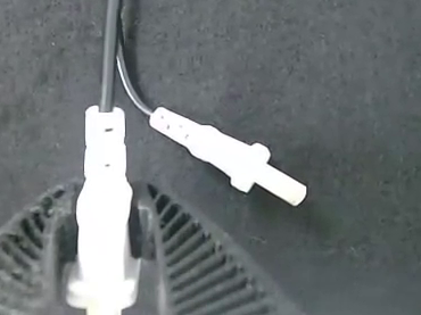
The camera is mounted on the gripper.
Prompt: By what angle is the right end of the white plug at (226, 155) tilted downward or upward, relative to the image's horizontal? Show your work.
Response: Ends: right (304, 198); left (152, 114)
Result: 29° down

